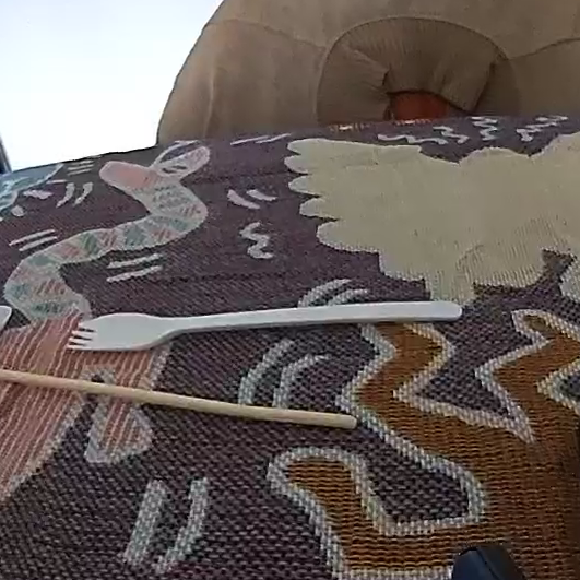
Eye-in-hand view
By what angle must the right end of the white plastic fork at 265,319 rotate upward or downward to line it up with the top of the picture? Turn it down by 4°.
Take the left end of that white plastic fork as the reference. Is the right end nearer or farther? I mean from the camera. Nearer.
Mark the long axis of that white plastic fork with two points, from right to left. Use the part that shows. 462,306 and 68,335
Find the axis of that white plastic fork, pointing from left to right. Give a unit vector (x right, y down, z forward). [0.99, -0.08, -0.13]
